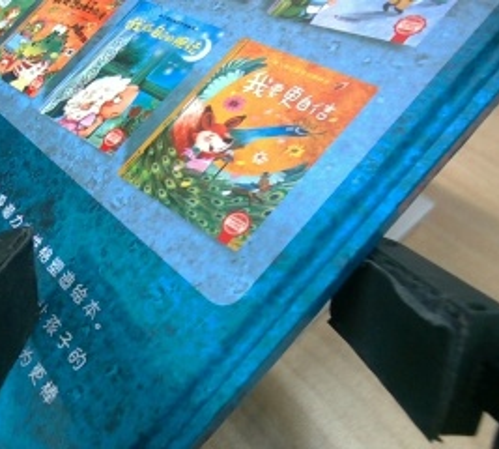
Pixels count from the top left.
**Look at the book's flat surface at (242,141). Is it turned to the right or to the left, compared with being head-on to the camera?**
left

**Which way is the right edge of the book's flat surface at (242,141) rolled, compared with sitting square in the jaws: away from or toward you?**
toward

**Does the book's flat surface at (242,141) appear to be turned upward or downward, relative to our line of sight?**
up

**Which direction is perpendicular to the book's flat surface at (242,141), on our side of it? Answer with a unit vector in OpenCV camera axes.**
x=-0.18, y=-0.40, z=-0.90

